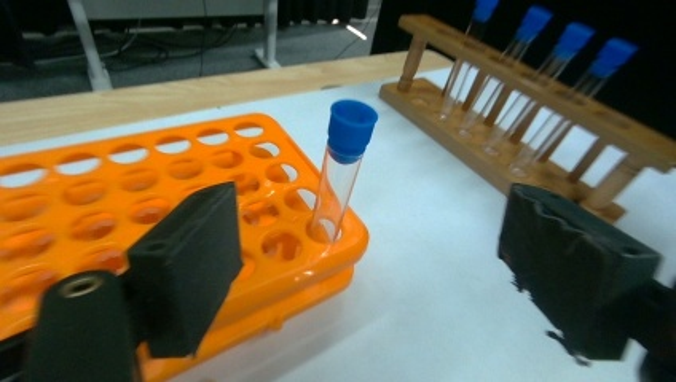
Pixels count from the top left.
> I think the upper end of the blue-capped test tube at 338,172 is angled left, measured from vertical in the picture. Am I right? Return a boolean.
false
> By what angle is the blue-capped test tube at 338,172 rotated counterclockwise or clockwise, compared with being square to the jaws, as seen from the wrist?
12 deg clockwise
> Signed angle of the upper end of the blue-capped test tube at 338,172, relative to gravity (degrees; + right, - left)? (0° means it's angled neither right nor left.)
2
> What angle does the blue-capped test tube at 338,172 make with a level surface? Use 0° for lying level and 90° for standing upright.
84 deg
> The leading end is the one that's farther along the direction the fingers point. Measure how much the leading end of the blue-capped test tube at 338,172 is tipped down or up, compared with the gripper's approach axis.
58 deg down
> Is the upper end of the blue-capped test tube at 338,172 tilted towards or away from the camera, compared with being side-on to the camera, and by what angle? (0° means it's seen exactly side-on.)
47 deg towards the camera
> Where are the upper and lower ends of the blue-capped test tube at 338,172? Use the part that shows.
358,101 and 320,241
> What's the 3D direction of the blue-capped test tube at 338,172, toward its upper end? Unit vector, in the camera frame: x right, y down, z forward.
x=0.18, y=-0.64, z=-0.74
